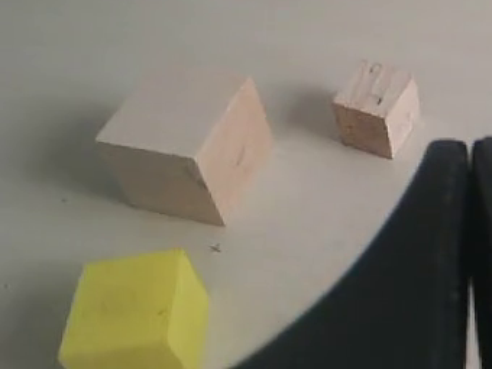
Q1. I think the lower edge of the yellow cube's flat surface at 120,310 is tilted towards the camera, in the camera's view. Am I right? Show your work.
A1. Normal (right, down, forward): x=-0.22, y=-0.59, z=-0.78
Result: yes

